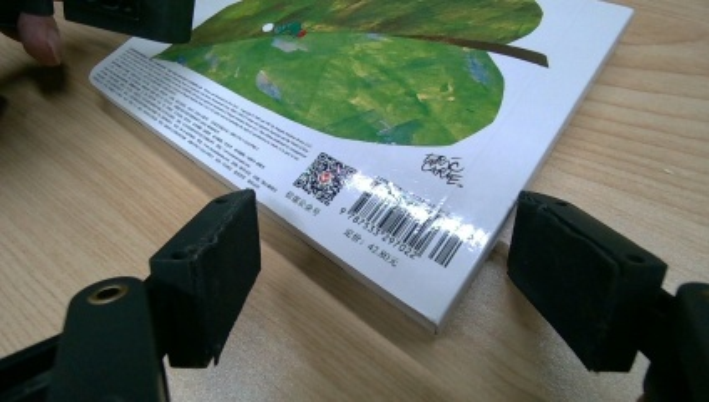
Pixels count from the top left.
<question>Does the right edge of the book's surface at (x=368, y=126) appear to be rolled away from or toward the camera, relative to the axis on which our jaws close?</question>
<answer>toward</answer>
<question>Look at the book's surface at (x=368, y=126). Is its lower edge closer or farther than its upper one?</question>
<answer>closer</answer>
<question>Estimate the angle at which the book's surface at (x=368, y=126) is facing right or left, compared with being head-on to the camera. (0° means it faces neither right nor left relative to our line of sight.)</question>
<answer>10° left</answer>
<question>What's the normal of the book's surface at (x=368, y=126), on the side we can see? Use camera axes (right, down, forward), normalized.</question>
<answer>x=-0.17, y=-0.45, z=-0.87</answer>
